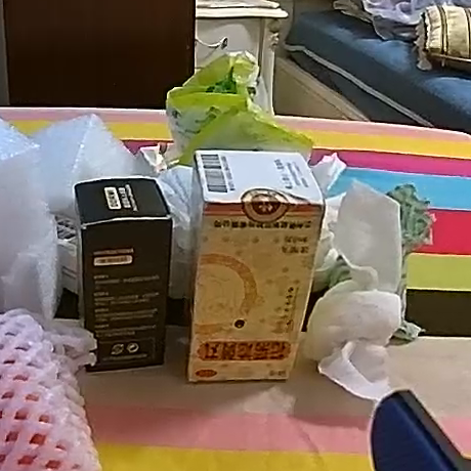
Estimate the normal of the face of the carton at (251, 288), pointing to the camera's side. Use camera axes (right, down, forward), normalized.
x=0.16, y=0.51, z=-0.85
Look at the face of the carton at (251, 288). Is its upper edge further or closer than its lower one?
Closer
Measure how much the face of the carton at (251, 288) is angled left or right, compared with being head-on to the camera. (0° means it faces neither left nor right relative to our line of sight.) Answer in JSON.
{"direction": "right", "degrees": 12}
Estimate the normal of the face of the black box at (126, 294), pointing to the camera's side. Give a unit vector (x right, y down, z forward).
x=0.27, y=0.51, z=-0.82
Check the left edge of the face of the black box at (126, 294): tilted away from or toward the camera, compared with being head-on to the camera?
Toward
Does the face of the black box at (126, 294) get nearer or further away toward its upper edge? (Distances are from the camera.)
Nearer
